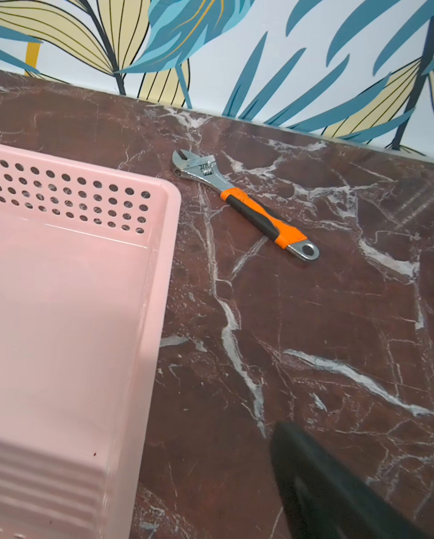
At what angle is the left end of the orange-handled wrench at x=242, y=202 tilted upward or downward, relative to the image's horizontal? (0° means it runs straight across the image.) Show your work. Ends: left x=176, y=149; right x=314, y=260
Result: 39 deg up.
